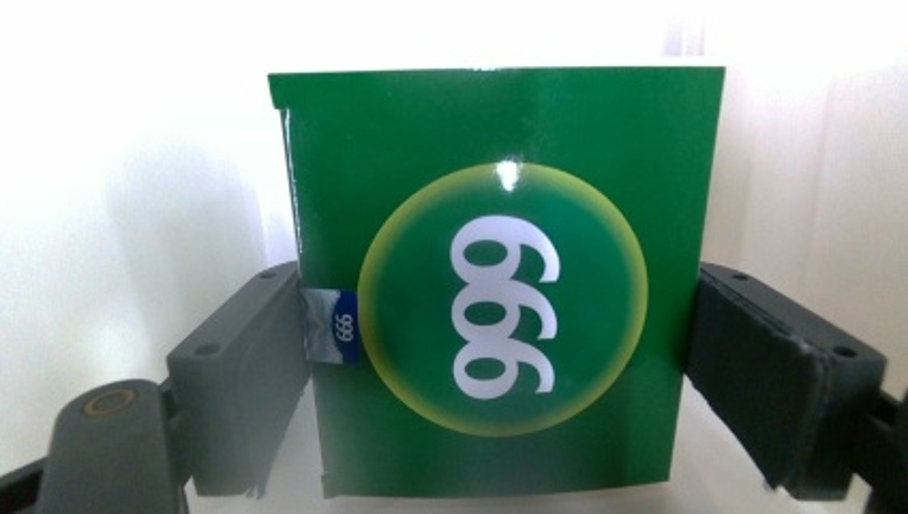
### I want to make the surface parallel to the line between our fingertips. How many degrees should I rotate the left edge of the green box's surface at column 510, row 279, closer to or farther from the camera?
0°

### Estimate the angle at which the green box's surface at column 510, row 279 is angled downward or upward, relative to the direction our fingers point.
2° upward

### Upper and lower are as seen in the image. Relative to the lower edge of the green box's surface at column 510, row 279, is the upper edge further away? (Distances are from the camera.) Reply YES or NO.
NO

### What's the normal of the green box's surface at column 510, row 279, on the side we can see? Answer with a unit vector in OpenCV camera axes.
(0.00, 0.27, -0.96)

